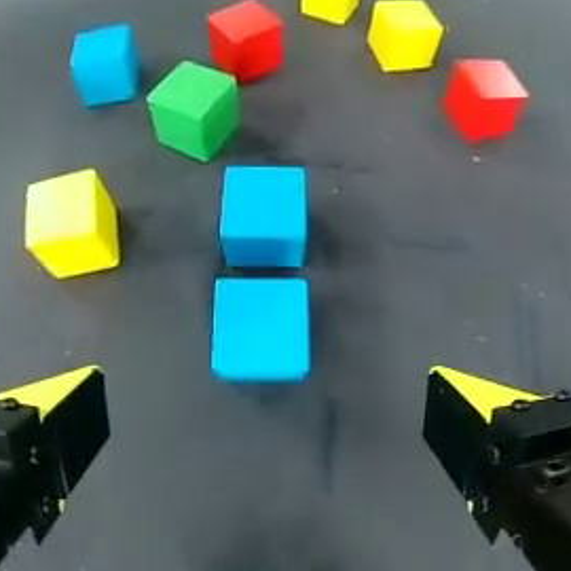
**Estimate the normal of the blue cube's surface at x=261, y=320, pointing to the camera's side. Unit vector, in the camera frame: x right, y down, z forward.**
(0.01, -0.35, -0.94)

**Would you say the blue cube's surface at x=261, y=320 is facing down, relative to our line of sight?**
No

